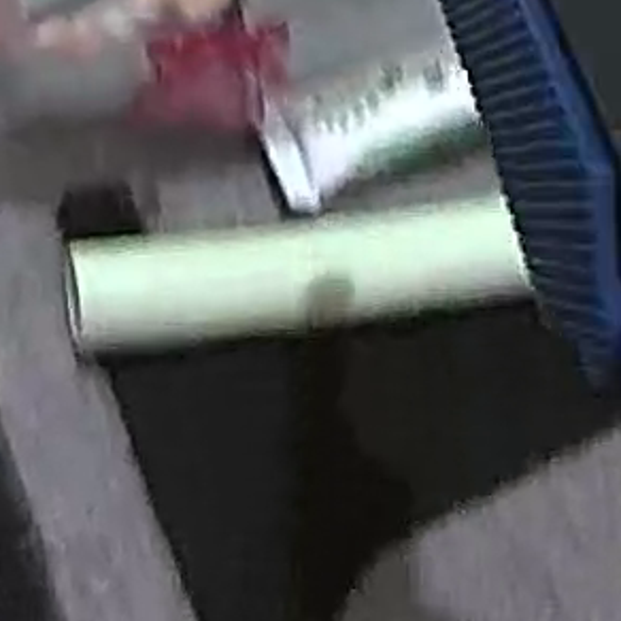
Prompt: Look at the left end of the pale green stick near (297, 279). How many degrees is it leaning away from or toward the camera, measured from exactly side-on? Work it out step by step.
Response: Ends: left (69, 304); right (522, 238)
Axis, right to left (right, down, forward): (-0.93, 0.14, -0.35)
Result: toward by 20 degrees

